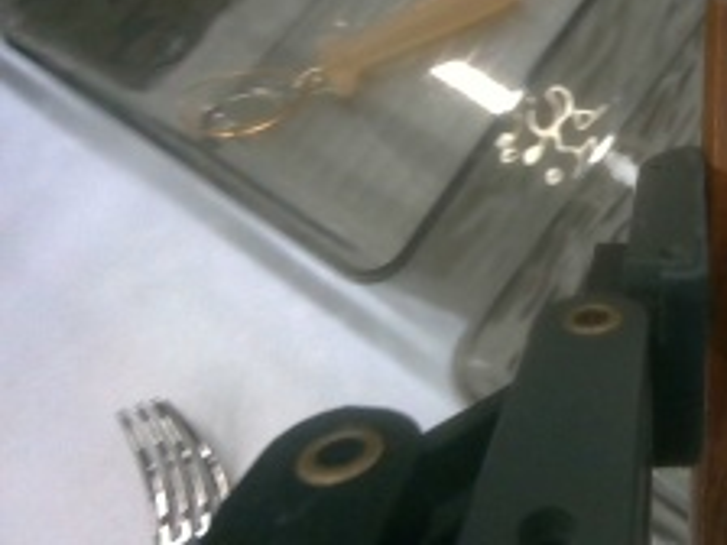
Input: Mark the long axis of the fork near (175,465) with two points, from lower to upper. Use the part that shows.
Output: (211,531) and (139,401)
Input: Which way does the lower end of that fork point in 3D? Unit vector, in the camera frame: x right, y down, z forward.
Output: (0.51, 0.70, -0.51)
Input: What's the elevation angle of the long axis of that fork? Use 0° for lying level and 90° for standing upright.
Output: 2 degrees
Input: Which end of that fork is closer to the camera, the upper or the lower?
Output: the lower end
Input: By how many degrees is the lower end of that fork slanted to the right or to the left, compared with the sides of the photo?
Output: 29 degrees to the right
